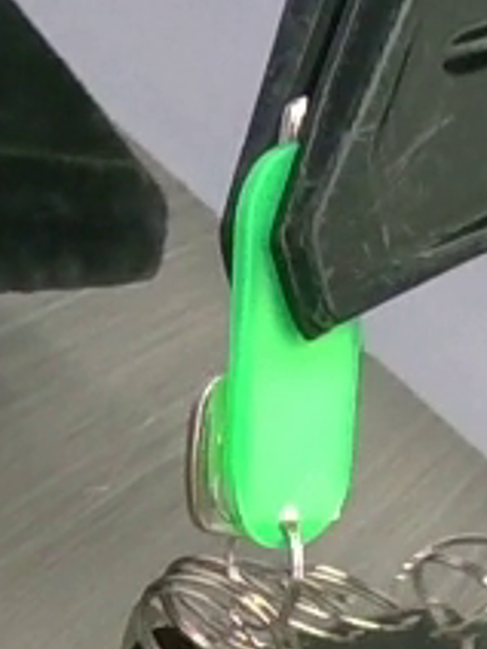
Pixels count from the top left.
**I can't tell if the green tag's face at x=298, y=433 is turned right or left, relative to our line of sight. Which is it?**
right

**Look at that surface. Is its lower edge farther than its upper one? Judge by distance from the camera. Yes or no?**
yes

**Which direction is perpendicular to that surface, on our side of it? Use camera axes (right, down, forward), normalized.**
x=0.59, y=0.09, z=-0.80

